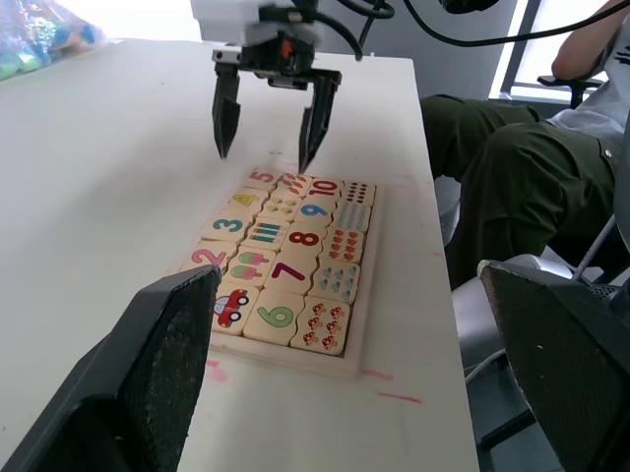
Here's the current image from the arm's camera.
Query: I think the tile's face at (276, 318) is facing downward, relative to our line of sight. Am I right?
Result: no
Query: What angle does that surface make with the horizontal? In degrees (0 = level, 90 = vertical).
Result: 1 deg
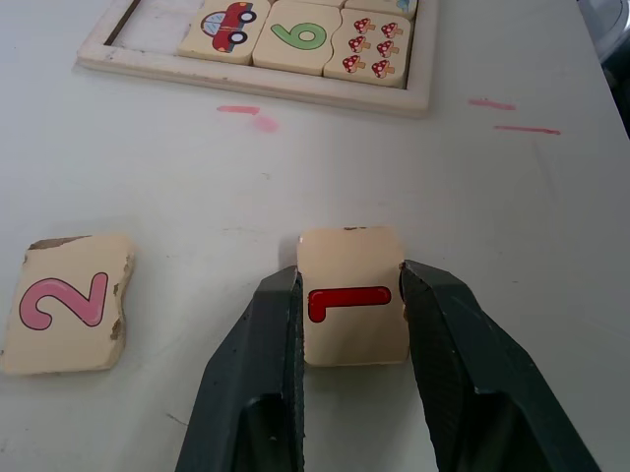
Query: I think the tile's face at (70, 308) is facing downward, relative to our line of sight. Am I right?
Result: no
